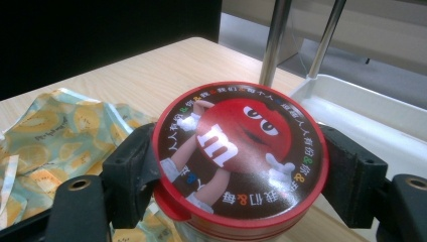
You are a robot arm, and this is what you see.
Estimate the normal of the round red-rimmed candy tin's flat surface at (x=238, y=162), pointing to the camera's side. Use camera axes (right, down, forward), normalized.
[0.05, -0.62, -0.78]

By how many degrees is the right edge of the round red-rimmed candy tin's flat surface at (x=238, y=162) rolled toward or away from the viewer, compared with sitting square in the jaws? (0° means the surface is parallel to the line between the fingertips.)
Away by 2°

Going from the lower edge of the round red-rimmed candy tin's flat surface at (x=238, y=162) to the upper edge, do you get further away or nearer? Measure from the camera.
Further away

